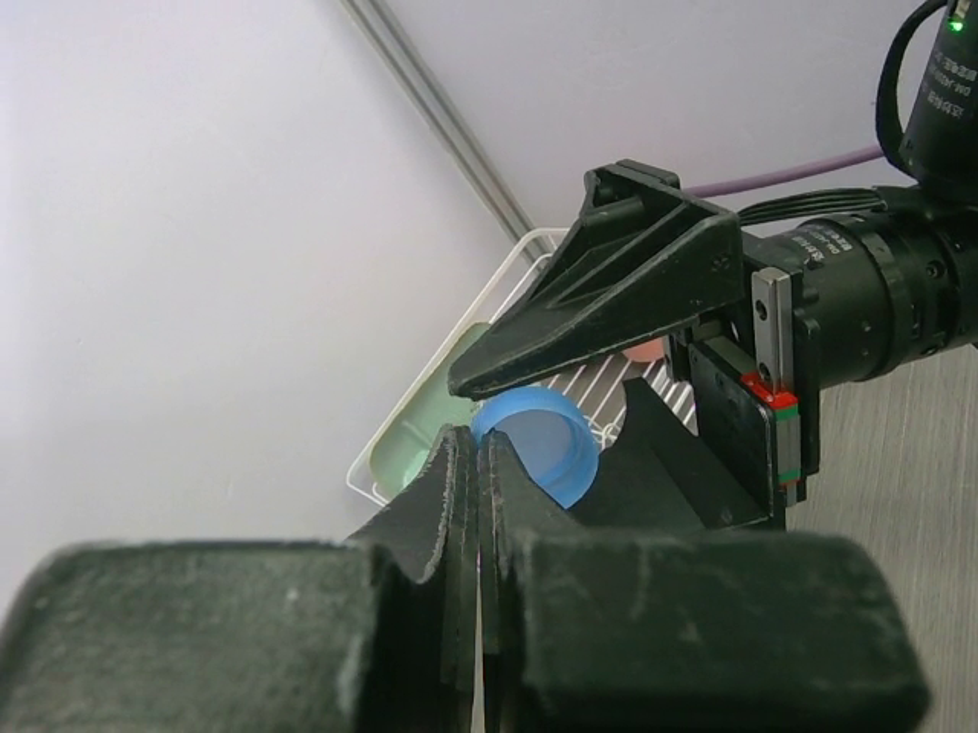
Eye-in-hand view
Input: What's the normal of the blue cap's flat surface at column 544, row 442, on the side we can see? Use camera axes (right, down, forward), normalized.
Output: (0.12, 0.33, -0.94)
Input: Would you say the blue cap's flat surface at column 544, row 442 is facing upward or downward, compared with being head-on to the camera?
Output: down
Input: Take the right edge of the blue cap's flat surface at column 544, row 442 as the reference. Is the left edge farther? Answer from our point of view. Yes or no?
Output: no
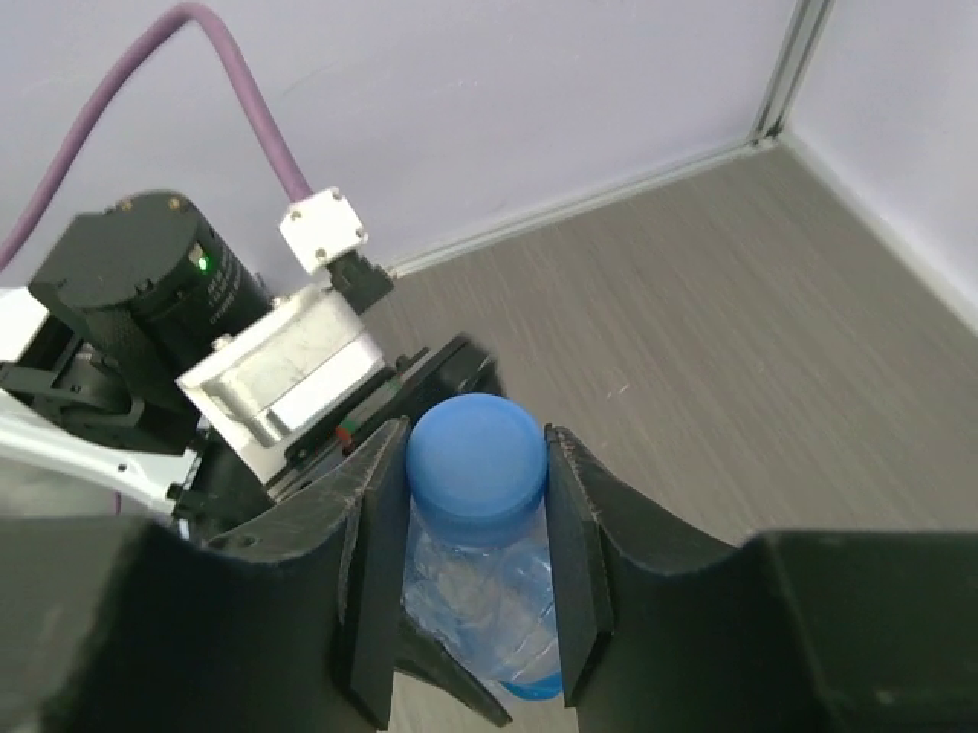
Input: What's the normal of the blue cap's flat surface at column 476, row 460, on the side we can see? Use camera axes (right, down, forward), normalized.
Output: (-0.01, -0.51, -0.86)
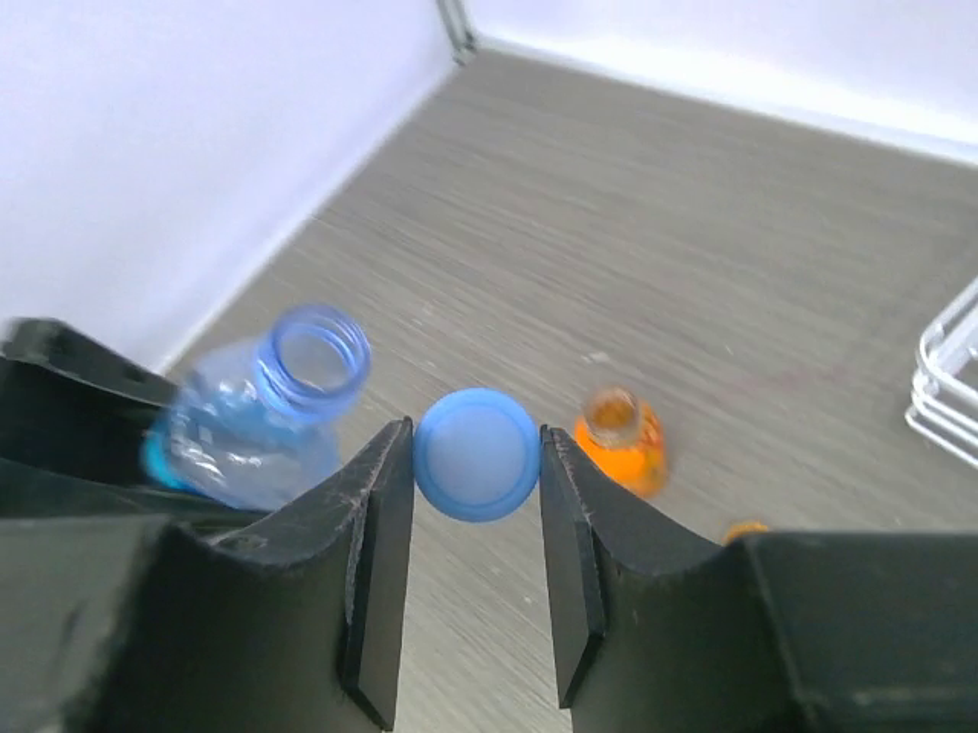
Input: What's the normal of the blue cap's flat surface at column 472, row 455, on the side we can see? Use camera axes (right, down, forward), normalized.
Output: (0.03, -0.16, -0.99)
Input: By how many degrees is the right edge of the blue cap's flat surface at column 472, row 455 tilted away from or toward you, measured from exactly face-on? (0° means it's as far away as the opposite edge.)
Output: 0 degrees
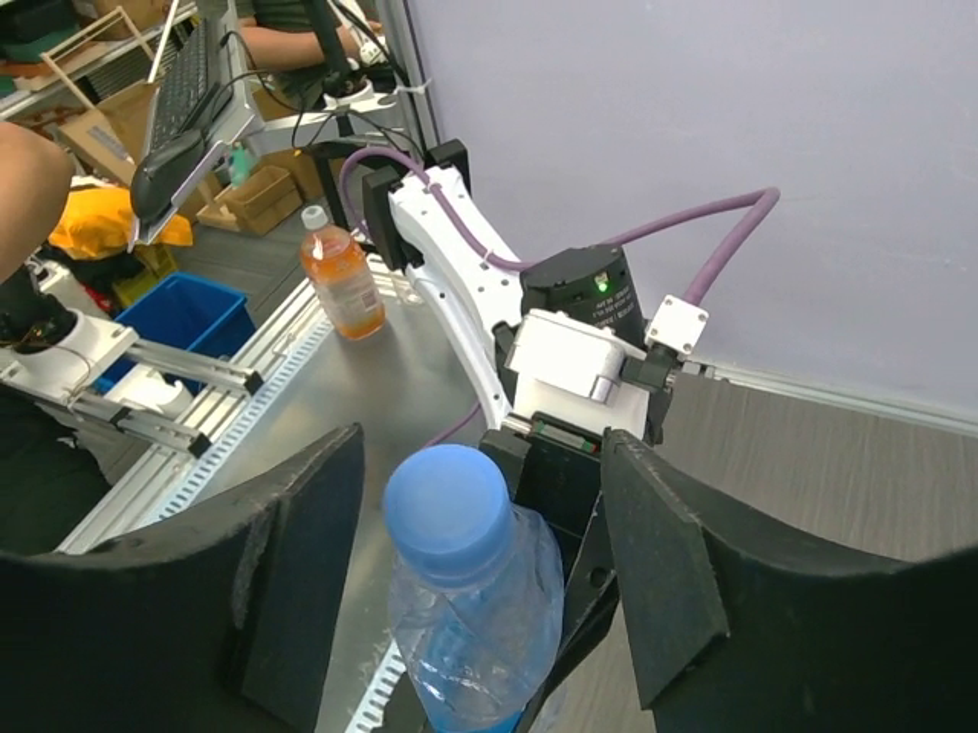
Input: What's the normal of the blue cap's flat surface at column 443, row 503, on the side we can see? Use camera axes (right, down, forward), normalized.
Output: (-0.01, -0.61, -0.79)
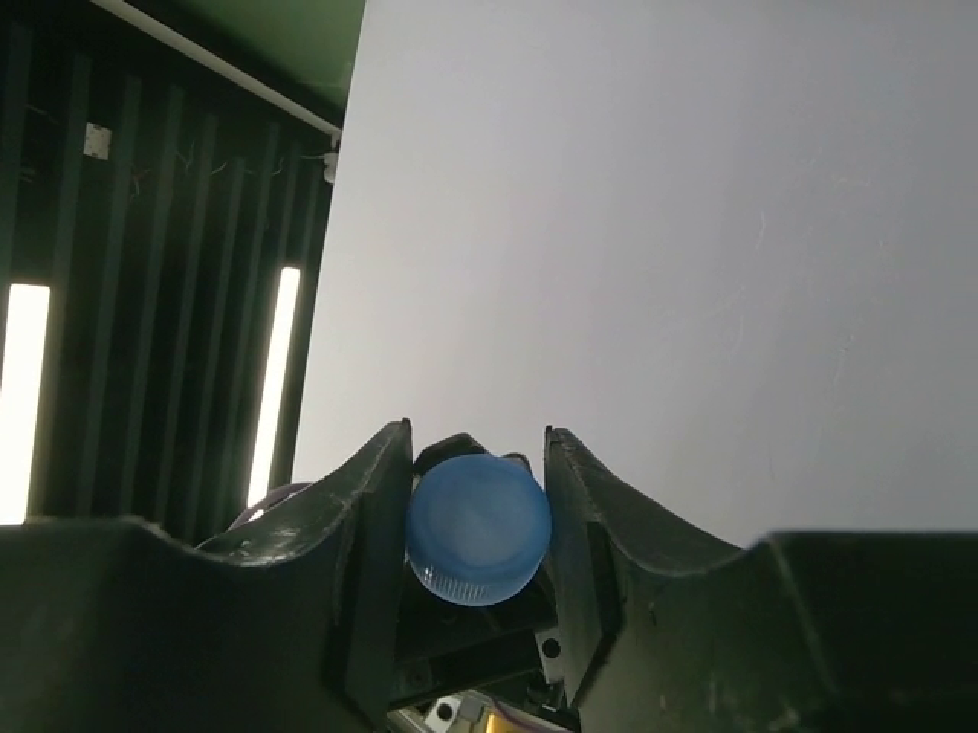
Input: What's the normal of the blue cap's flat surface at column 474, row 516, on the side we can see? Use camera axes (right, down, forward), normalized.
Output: (0.08, -0.57, -0.82)
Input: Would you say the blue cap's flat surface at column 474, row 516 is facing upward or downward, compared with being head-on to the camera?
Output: up
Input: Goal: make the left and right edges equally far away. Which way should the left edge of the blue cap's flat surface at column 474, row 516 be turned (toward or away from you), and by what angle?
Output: turn it away from me by 4 degrees
